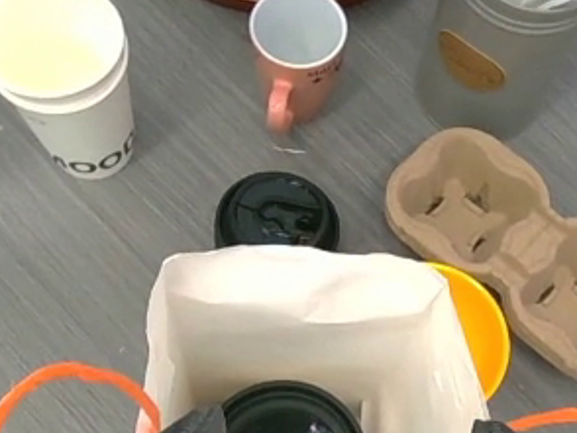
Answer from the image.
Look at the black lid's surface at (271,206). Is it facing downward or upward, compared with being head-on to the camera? upward
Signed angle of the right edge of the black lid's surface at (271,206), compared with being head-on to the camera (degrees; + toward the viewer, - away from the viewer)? -4
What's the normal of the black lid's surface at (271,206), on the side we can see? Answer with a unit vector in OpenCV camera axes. (0.08, -0.51, -0.85)
